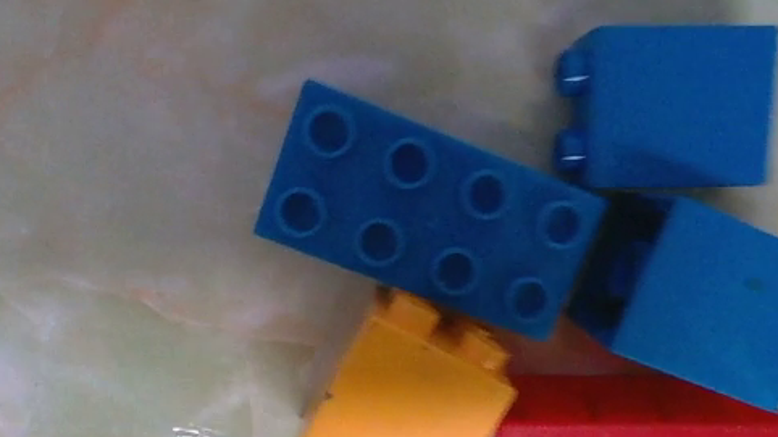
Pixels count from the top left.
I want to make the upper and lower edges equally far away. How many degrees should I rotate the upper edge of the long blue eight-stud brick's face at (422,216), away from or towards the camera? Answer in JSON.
{"turn": "away", "degrees": 2}
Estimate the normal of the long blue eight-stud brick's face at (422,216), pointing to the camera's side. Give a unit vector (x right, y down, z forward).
x=-0.02, y=0.03, z=-1.00
